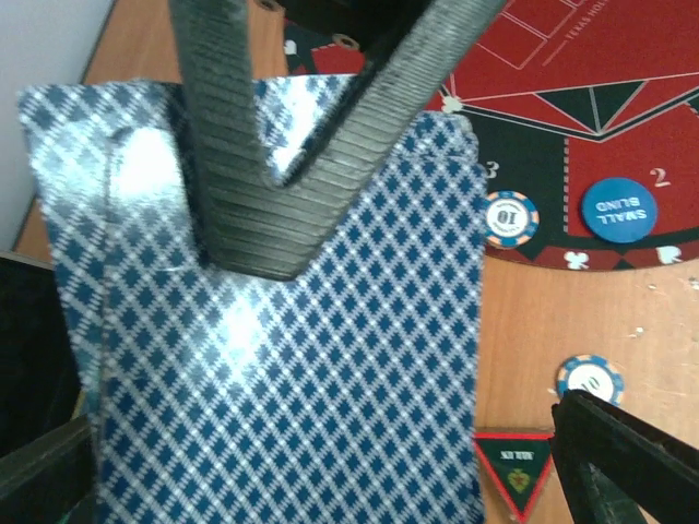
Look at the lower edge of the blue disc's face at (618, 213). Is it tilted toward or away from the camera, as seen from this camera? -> Toward the camera
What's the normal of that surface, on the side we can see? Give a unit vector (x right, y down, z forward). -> x=-0.11, y=-0.26, z=-0.96
